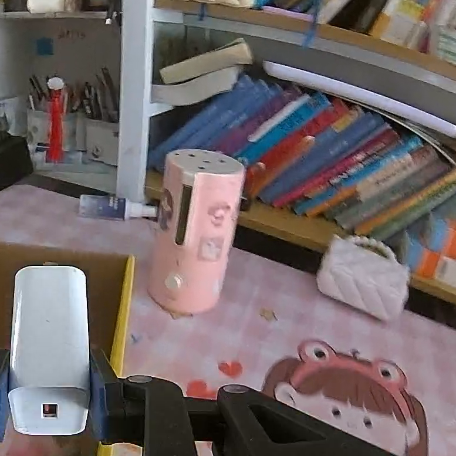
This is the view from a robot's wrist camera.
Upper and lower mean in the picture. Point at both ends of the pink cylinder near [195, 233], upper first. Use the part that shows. [207, 150] and [180, 315]
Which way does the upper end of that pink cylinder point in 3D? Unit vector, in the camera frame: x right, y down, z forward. x=0.18, y=-0.90, z=-0.40
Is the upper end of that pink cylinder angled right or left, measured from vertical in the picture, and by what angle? right by 9 degrees
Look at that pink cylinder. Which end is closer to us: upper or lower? upper
